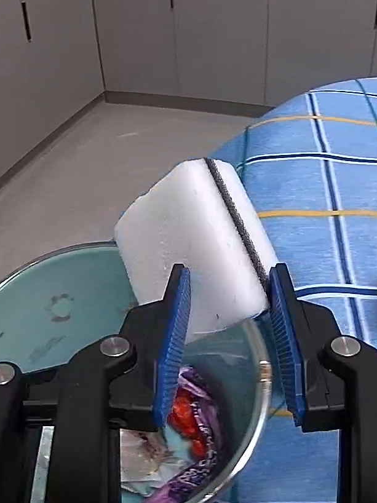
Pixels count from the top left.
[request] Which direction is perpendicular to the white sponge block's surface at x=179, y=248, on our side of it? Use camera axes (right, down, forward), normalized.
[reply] x=-0.70, y=0.10, z=-0.71
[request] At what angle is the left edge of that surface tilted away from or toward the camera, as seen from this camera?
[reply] 46° away
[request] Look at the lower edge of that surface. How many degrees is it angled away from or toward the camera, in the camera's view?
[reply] 8° away
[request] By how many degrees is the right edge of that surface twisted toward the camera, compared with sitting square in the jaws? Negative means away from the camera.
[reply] 39
